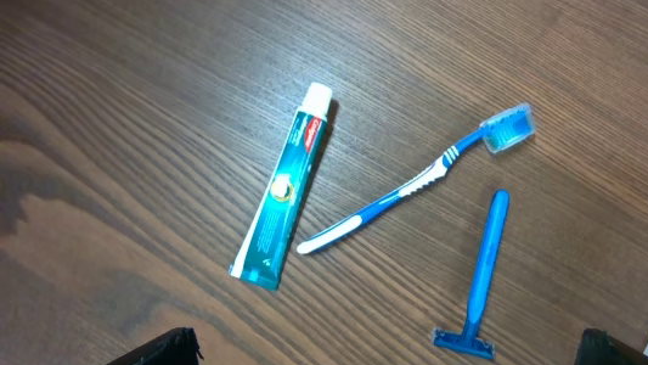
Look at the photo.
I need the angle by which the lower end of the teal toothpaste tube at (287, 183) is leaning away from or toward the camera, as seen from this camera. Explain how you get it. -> Ends: lower (253, 283); upper (321, 85)
Axis, upper to lower (right, down, forward): (-0.33, 0.94, 0.05)
Result: 5 degrees away from the camera
